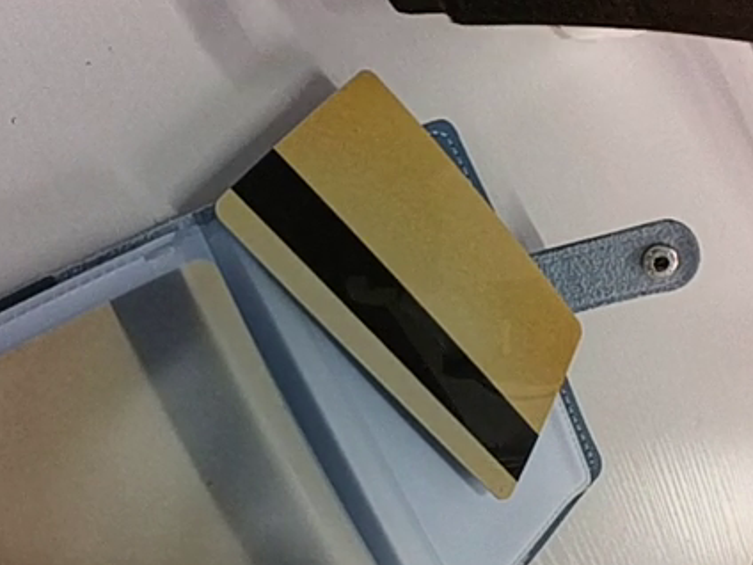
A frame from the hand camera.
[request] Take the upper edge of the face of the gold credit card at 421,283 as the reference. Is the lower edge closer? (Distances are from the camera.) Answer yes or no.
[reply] Yes.
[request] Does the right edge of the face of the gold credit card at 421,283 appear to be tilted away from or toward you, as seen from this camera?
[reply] Away.
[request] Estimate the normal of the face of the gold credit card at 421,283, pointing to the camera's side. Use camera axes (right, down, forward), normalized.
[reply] (0.57, -0.22, -0.79)
